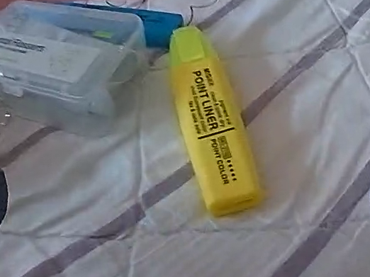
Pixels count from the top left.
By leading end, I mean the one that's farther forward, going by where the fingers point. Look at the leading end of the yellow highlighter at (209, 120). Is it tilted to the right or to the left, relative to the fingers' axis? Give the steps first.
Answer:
Ends: upper (180, 27); lower (238, 213)
Axis, lower to upper (right, down, forward): x=-0.19, y=-0.77, z=0.61
Fingers: x=0.00, y=-0.46, z=0.89
Result: left
